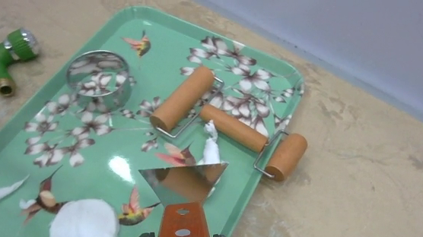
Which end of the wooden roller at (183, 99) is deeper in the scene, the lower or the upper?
the upper end
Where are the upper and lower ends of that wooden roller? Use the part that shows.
(210, 69) and (157, 129)
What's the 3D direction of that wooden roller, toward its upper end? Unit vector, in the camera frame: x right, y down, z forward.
(0.52, -0.64, 0.56)
